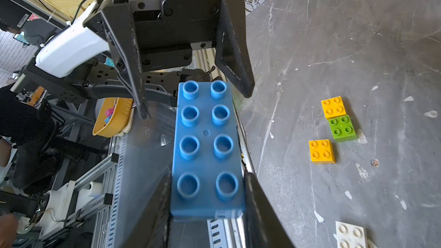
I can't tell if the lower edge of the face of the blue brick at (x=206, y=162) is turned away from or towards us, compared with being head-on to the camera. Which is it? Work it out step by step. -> Normal (right, down, forward): [0.06, -0.45, -0.89]
Result: towards
